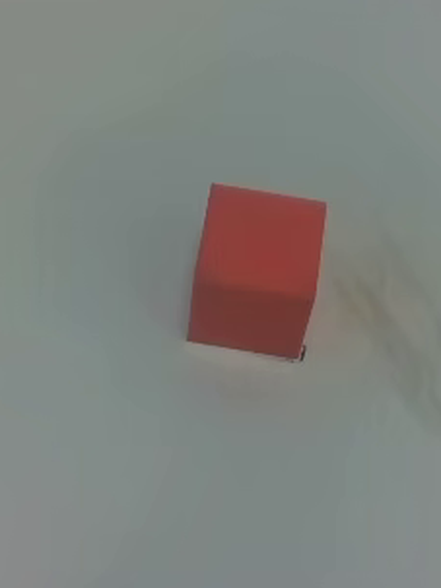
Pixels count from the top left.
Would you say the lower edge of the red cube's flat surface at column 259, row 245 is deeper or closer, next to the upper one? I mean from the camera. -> closer
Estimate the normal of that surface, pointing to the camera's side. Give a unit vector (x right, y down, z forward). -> x=0.04, y=-0.44, z=-0.90
